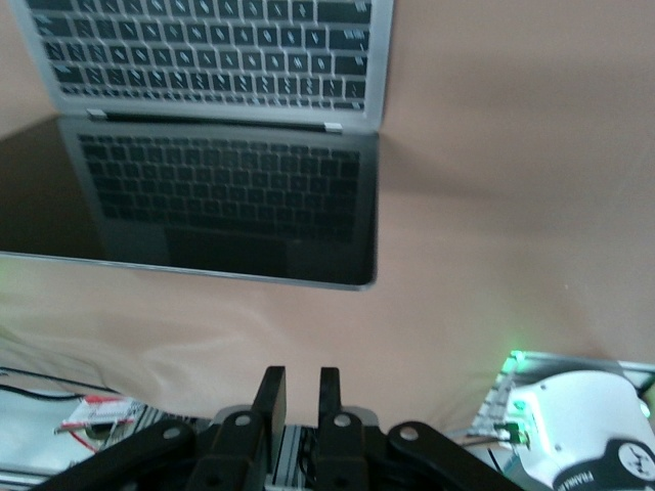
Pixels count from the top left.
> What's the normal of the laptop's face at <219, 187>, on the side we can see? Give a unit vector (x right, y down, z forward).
x=0.02, y=-0.79, z=-0.61
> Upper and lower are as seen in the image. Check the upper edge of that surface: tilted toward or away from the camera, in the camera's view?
away from the camera
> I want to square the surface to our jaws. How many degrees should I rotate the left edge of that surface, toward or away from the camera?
turn it away from the camera by 2°
